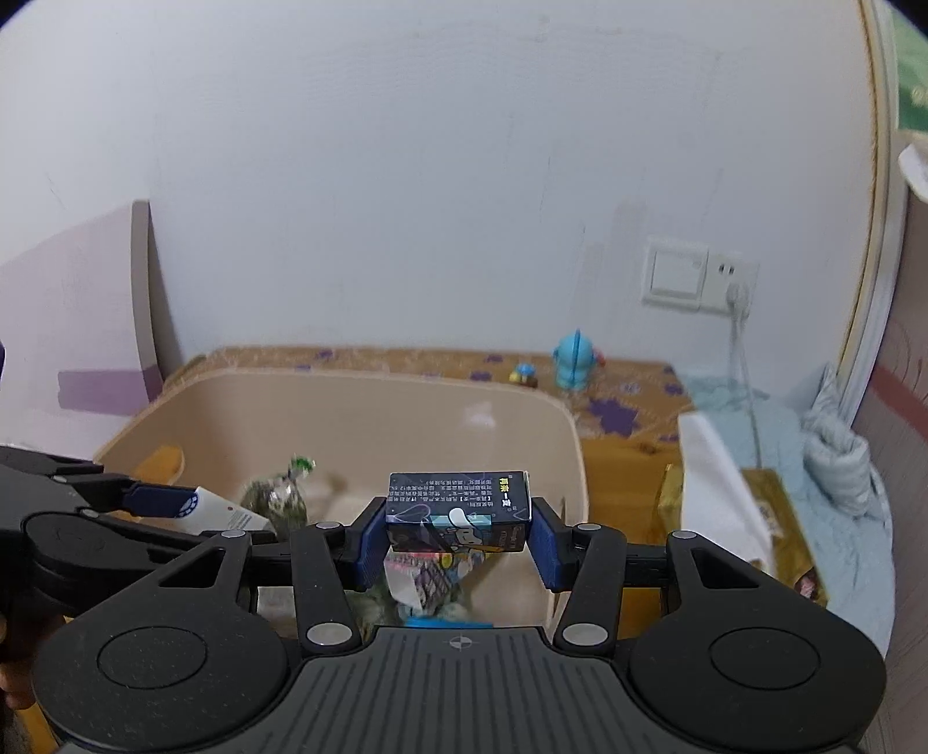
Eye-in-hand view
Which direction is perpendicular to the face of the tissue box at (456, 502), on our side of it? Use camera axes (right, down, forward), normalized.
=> (-0.02, -0.81, -0.59)
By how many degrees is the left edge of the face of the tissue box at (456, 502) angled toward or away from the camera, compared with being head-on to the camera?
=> 2° away from the camera
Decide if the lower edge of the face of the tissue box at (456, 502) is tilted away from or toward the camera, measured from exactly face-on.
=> Toward the camera
